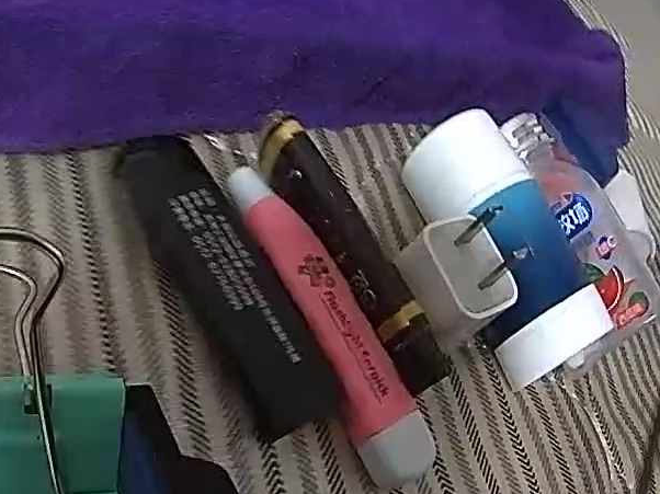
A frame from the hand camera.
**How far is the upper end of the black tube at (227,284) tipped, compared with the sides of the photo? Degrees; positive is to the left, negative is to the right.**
30

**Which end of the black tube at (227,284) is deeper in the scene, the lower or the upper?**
Upper

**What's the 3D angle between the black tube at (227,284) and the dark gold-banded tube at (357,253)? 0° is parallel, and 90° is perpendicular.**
3°

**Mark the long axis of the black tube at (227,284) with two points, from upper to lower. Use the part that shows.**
(139,138) and (309,433)

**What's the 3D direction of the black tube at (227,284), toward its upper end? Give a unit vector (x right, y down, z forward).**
x=-0.54, y=-0.81, z=0.22

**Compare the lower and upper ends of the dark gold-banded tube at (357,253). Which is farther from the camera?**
Upper

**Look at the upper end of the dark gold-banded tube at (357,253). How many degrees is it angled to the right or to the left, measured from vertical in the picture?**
Left by 33°

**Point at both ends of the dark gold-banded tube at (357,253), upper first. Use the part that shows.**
(270,127) and (435,383)

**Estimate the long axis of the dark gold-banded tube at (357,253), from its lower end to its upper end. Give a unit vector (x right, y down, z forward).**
x=-0.54, y=-0.80, z=0.27

